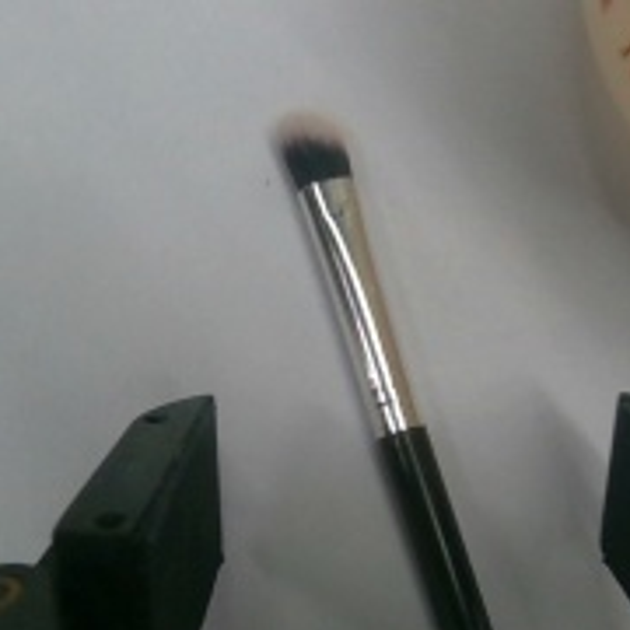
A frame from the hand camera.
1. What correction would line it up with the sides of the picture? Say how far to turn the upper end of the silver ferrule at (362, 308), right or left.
turn it right by 16 deg
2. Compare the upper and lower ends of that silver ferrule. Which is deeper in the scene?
the upper end
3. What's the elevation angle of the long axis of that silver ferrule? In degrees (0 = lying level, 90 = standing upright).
1 deg
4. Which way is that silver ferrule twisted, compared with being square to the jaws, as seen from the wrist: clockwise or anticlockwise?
anticlockwise
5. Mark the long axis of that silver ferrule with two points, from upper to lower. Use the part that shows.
(324, 180) and (398, 431)
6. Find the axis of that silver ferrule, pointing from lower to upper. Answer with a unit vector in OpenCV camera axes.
(-0.26, -0.92, 0.29)
